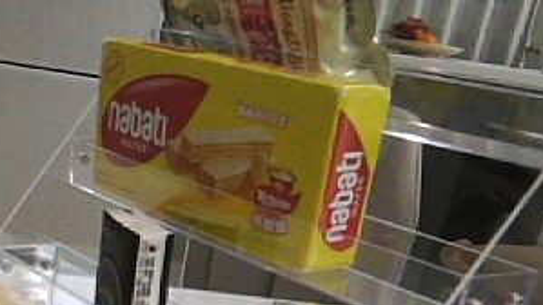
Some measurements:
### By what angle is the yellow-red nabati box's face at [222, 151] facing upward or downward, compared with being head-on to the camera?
downward by 2 deg

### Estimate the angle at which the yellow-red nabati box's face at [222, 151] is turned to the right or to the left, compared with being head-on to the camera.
to the left by 47 deg

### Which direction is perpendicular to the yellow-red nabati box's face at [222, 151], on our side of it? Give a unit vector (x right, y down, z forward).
[-0.70, 0.02, -0.71]

